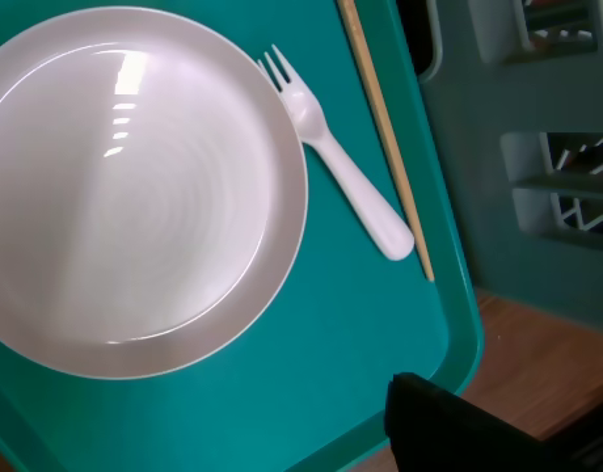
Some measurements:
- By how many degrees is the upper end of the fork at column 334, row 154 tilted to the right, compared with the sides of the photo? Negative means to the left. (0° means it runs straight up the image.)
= -34
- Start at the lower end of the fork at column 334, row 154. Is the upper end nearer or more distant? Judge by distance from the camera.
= Nearer
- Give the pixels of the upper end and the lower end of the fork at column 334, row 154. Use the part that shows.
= column 264, row 52 and column 404, row 257
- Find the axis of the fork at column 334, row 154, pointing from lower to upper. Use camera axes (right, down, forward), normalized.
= x=-0.52, y=-0.70, z=-0.49
